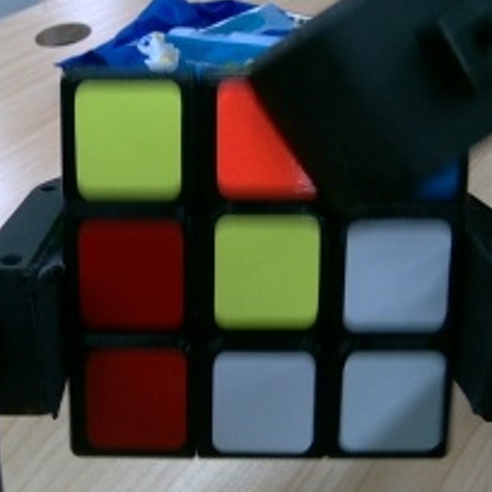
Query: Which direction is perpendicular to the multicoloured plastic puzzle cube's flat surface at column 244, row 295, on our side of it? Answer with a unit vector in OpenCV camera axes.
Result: x=0.03, y=0.25, z=-0.97
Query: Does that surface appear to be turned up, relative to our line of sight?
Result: No
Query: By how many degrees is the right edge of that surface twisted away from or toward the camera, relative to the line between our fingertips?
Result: 5 degrees toward the camera
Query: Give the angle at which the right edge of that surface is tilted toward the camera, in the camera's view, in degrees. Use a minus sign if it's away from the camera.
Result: -1
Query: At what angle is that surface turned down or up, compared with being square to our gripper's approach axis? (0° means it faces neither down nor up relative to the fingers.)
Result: 8 degrees up
